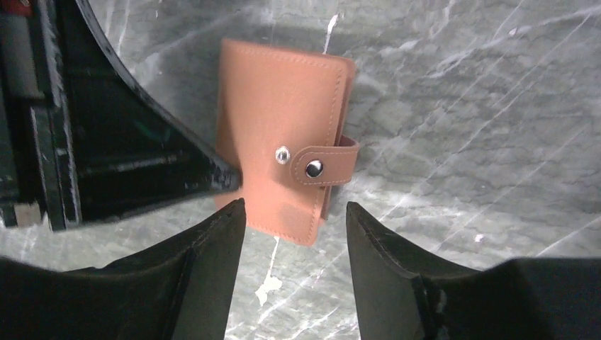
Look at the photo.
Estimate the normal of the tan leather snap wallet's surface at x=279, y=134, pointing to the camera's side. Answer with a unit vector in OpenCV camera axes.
x=-0.37, y=0.33, z=-0.87

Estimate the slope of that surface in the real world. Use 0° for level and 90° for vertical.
3 degrees

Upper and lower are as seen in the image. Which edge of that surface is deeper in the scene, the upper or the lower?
Lower

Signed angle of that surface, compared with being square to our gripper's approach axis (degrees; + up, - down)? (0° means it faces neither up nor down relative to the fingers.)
29

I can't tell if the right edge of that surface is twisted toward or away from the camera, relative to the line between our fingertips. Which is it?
Toward

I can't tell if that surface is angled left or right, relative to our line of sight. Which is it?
Left

